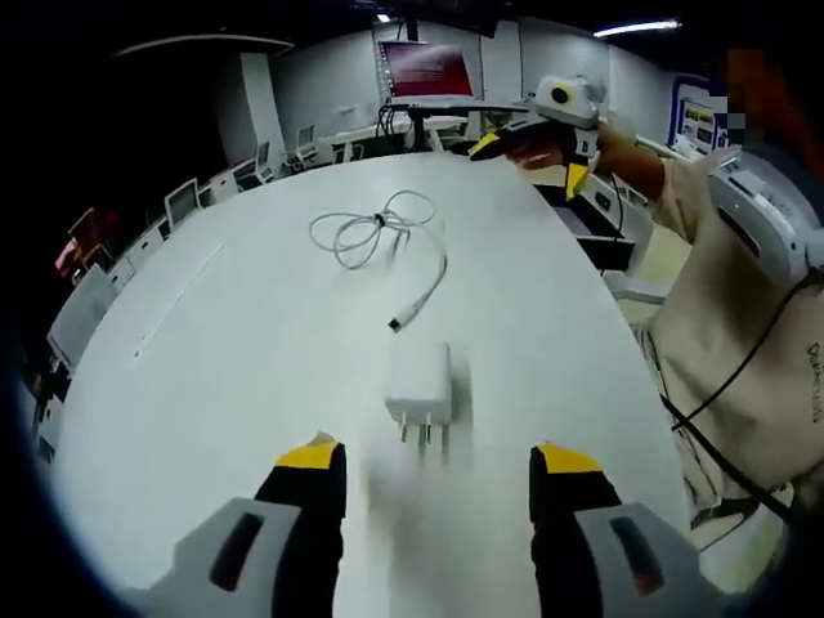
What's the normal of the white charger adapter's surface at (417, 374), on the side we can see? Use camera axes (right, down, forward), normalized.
[-0.13, -0.72, -0.69]
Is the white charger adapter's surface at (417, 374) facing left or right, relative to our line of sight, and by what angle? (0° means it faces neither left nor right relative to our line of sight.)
8° left
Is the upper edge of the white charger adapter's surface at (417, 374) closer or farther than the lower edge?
farther
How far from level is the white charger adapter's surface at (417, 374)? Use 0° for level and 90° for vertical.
1°
